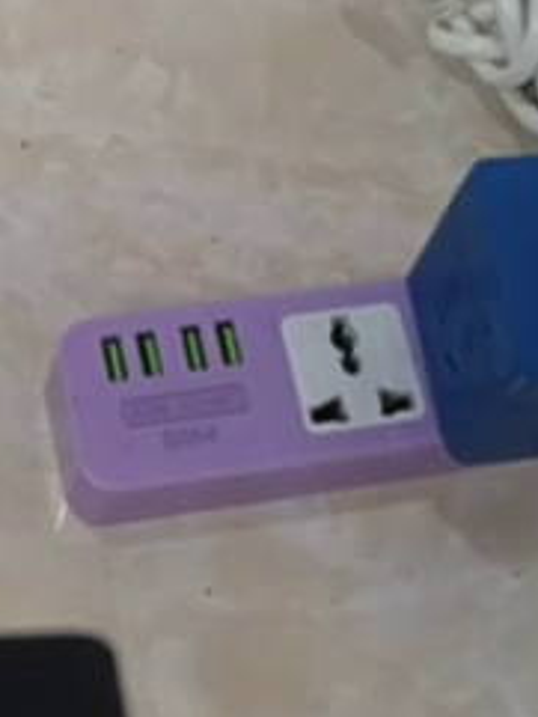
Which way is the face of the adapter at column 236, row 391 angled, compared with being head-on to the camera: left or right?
Right.
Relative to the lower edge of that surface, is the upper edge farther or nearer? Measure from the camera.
Farther.
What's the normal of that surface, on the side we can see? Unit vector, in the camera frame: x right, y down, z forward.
[0.21, -0.39, -0.90]
